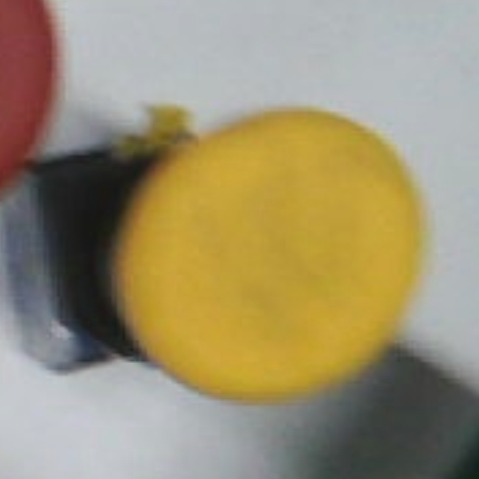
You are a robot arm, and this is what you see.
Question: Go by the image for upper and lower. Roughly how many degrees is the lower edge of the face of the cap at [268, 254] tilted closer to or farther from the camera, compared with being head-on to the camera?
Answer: 3 degrees farther from the camera.

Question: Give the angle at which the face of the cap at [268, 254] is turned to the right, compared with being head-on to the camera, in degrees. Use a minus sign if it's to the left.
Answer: 24

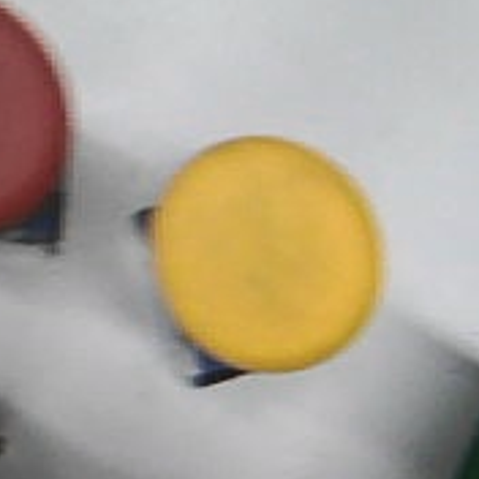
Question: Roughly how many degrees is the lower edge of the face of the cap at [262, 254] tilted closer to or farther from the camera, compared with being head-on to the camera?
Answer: 6 degrees closer to the camera.

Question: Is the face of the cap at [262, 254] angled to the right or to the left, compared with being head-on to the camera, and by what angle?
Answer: 7 degrees to the right.

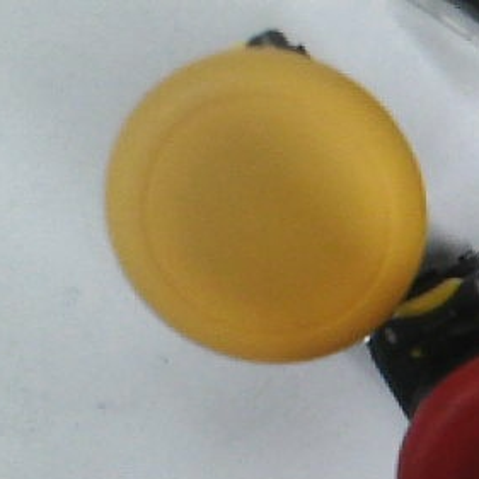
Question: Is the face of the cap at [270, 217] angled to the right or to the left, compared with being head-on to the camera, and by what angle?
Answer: 3 degrees to the left.

